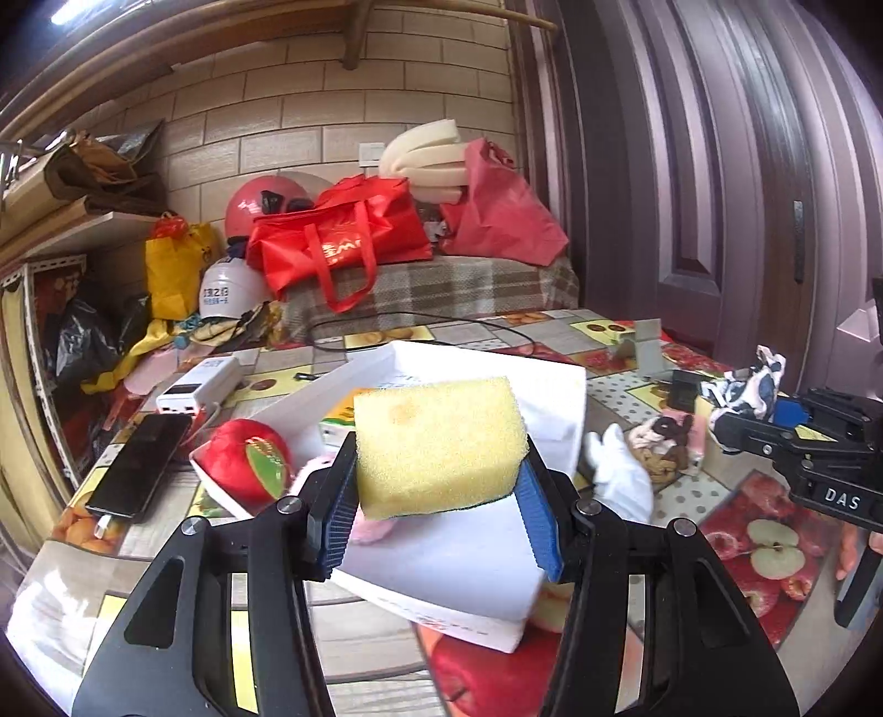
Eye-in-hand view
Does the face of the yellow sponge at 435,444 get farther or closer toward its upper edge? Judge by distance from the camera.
farther

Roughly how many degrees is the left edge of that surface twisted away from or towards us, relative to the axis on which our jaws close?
2° away from us

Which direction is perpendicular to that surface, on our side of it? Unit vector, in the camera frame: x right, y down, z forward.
(-0.01, -0.53, -0.84)

